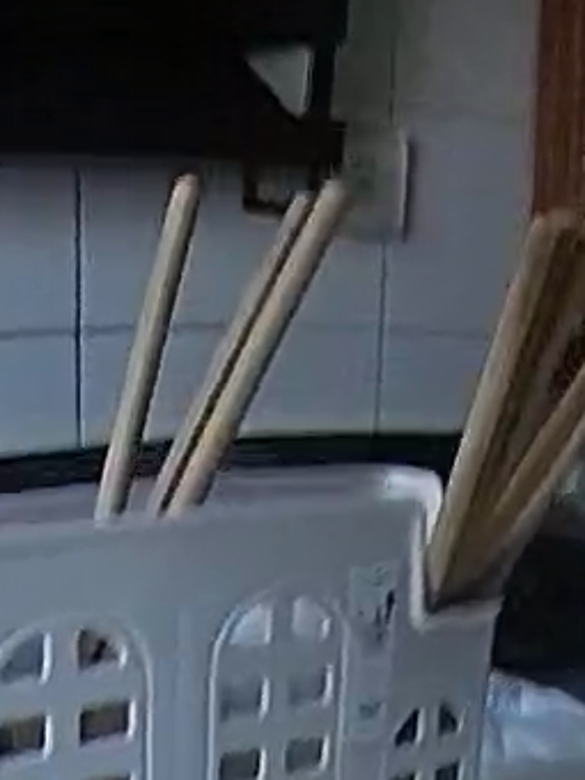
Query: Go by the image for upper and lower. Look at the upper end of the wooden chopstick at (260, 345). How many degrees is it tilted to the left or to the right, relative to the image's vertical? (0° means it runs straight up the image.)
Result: 26 degrees right
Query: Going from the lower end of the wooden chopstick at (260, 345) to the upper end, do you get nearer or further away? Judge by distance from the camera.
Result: further away
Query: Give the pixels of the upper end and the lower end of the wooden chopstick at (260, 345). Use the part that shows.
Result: (346, 178) and (179, 517)
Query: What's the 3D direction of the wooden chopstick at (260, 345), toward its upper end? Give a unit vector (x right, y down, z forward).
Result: [0.40, -0.90, 0.16]
